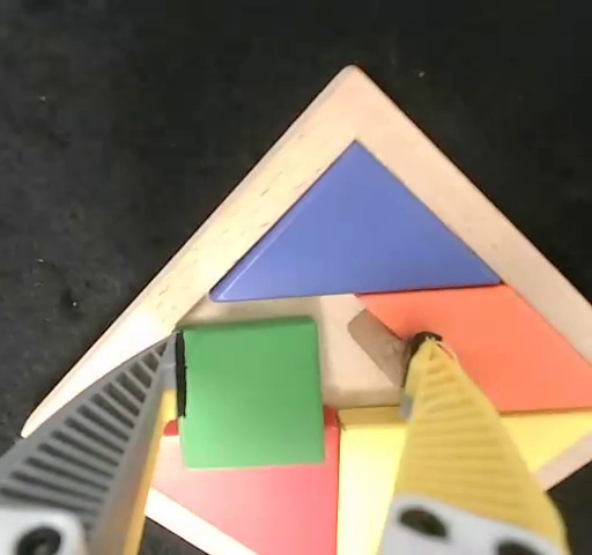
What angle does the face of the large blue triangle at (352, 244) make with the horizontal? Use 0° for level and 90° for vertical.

0°

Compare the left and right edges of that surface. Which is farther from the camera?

the right edge

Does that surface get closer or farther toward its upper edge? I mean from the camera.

closer

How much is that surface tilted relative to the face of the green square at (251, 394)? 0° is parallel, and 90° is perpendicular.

3°

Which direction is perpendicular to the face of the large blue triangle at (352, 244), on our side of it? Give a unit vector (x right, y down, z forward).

(0.14, 0.43, -0.89)

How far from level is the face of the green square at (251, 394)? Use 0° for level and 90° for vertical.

3°

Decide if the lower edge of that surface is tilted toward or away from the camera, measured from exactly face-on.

away from the camera

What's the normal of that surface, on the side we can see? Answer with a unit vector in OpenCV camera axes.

(0.13, 0.39, -0.91)

